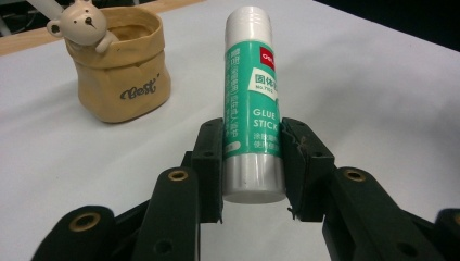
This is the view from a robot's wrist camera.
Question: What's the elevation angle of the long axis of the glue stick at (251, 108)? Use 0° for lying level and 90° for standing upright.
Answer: 19°

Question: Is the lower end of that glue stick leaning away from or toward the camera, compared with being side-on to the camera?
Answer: toward

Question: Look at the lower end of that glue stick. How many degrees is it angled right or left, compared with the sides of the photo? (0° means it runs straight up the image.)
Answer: right by 1°

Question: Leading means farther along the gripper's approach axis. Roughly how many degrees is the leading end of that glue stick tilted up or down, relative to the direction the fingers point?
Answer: up by 49°

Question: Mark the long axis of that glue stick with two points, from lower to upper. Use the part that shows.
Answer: (252, 203) and (250, 6)

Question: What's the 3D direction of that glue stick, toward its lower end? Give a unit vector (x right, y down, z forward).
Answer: [-0.02, 0.92, -0.40]

